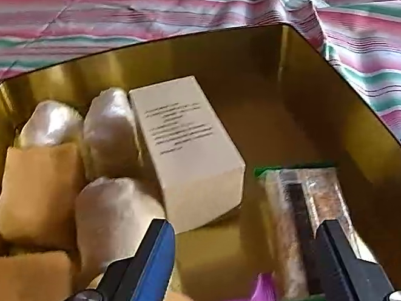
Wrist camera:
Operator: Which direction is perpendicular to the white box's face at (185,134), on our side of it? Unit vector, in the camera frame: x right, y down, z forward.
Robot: [-0.02, -0.68, -0.73]
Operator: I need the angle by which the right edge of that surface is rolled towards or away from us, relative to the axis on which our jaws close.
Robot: away by 3°
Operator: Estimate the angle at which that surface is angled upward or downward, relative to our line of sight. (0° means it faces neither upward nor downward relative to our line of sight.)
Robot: up by 45°
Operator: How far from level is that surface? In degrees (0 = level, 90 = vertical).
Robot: 1°
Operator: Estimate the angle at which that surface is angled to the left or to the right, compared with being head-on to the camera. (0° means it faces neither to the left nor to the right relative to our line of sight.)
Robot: left by 4°
